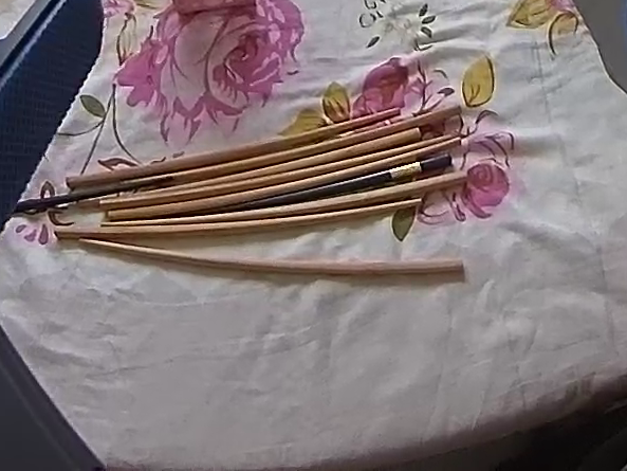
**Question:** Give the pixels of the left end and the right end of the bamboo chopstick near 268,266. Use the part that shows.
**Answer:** 74,241 and 464,265

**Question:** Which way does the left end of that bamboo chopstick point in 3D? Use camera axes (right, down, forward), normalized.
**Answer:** x=-0.99, y=-0.02, z=0.10

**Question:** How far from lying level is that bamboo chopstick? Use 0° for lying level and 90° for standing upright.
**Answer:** 1°.

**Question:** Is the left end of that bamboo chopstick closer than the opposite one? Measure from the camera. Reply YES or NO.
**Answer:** NO

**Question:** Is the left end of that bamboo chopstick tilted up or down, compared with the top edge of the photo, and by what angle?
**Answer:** 4° up.

